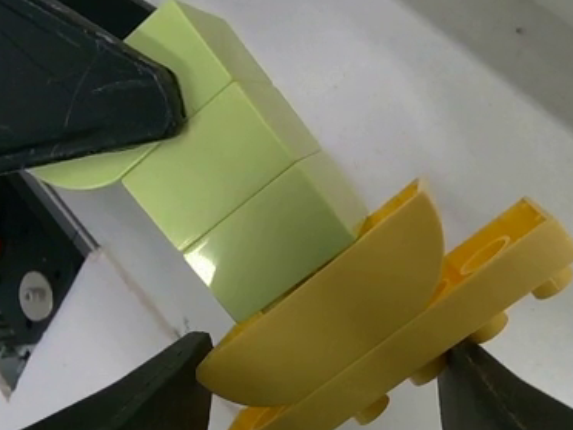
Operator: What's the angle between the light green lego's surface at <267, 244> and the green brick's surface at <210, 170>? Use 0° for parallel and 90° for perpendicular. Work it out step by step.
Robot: Normal (right, down, forward): [-0.26, 0.22, -0.94]
Other normal: [-0.23, 0.24, -0.94]
Result: 2 deg
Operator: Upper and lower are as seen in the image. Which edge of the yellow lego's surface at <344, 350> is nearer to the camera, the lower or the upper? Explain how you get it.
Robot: Normal (right, down, forward): [-0.18, 0.16, -0.97]
Result: the upper edge
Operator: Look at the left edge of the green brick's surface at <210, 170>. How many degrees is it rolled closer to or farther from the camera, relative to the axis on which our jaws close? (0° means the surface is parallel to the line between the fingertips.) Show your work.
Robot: Normal (right, down, forward): [-0.23, 0.24, -0.94]
Line between the fingertips: [0.99, -0.02, -0.10]
Result: 8 deg farther from the camera
